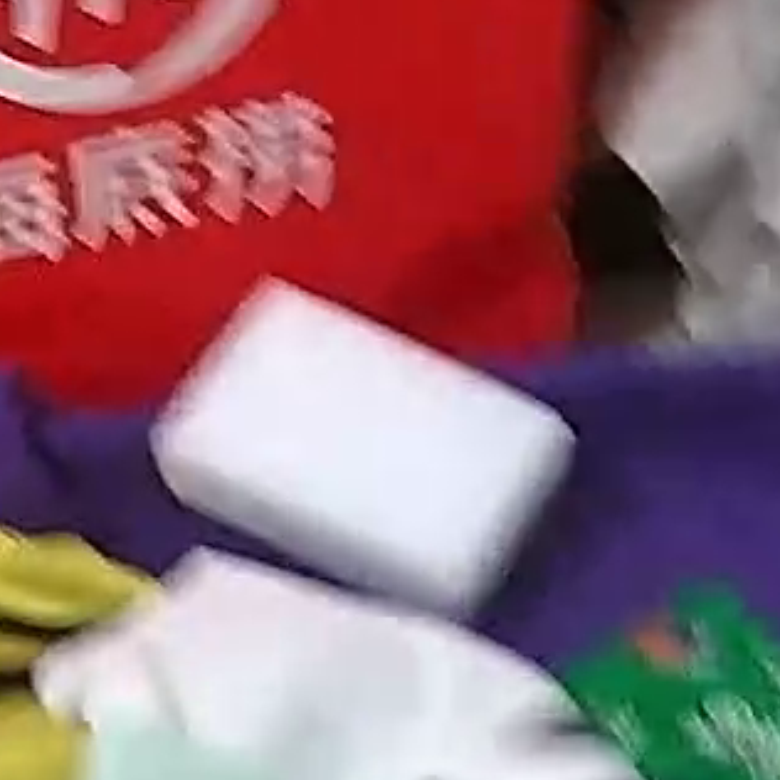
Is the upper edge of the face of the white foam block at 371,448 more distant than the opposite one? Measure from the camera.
Yes.

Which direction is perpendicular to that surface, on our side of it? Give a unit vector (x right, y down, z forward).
[-0.04, -0.41, -0.91]

